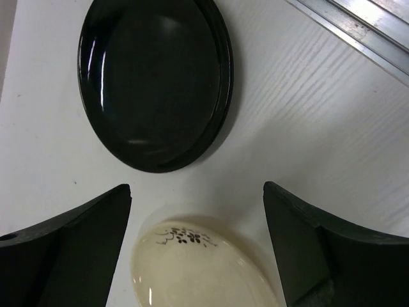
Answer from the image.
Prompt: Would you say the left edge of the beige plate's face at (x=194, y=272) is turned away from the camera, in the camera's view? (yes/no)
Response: Yes.

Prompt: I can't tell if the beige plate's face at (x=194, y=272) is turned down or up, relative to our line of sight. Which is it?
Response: Down.

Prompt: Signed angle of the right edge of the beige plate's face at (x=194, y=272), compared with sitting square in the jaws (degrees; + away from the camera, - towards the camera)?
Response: -31

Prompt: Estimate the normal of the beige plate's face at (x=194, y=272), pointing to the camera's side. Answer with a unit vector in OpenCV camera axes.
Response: (-0.53, 0.24, -0.82)

